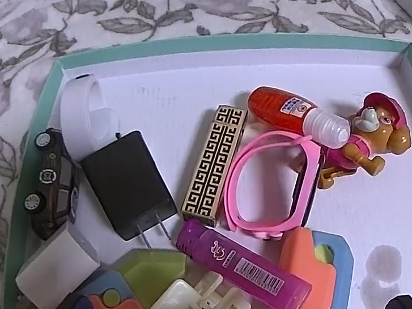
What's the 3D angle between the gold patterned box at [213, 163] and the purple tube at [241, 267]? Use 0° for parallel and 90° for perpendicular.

70°

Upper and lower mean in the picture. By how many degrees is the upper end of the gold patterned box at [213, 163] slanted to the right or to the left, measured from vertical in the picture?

right by 19°

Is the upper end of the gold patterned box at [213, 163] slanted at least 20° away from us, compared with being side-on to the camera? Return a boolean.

true

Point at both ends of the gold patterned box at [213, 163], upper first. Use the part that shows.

[233, 106] and [194, 221]

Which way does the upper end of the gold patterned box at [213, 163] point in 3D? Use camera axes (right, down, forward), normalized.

[0.29, -0.83, 0.47]

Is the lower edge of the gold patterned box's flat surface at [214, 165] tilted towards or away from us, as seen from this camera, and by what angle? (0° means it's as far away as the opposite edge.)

towards by 29°

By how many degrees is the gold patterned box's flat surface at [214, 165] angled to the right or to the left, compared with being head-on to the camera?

left by 4°

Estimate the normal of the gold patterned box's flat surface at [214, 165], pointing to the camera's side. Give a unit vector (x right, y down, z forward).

[-0.08, -0.51, -0.85]

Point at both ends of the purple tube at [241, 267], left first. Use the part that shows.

[180, 228] and [302, 304]

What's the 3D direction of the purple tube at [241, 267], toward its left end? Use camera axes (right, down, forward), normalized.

[-0.72, -0.33, 0.61]

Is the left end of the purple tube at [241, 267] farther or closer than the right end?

farther

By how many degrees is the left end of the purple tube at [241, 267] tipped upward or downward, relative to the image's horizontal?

up by 32°

